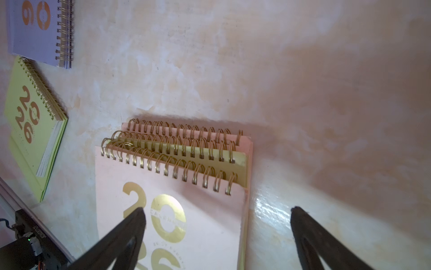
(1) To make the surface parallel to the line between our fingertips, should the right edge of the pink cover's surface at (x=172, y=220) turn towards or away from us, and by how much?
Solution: turn it 22 degrees away from us
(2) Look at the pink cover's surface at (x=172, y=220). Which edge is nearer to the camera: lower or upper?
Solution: upper
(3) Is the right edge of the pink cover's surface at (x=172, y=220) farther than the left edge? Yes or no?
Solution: no
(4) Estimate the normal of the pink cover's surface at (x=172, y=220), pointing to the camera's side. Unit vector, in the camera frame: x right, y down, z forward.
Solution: x=-0.39, y=0.12, z=-0.91
